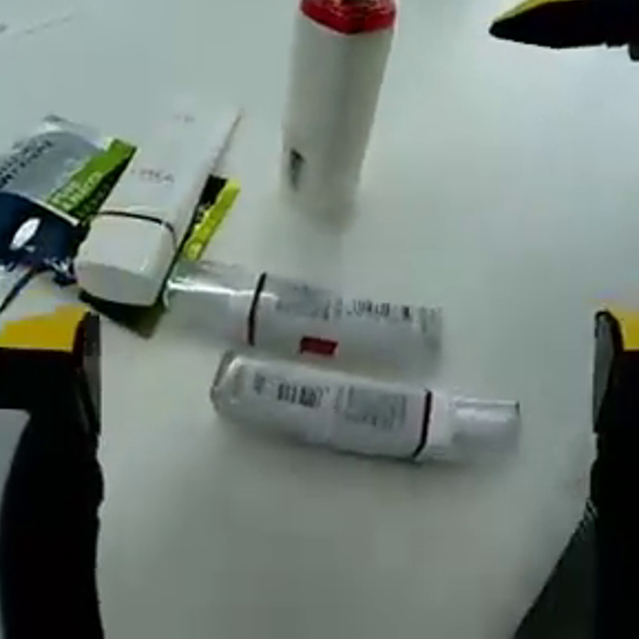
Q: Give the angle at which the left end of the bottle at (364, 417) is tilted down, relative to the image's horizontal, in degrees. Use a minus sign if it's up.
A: -10
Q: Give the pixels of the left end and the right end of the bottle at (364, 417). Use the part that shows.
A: (214, 379) and (517, 434)
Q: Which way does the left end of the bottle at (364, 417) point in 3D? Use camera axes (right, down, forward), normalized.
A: [-0.97, -0.24, -0.02]
